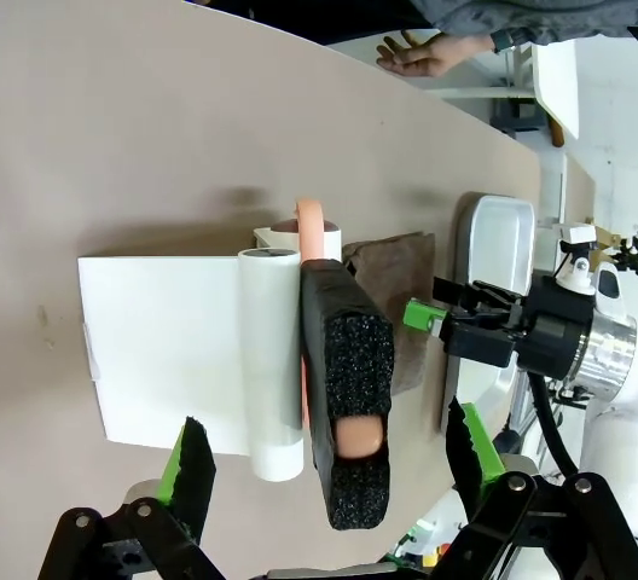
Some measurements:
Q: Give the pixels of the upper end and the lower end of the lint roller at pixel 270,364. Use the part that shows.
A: 267,248 and 277,481
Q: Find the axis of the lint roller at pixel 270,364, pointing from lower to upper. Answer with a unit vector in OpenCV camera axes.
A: (0.00, -0.97, -0.23)
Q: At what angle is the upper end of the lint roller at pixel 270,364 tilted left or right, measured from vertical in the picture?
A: 2 deg left
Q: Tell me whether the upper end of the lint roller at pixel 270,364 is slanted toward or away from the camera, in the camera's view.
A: toward
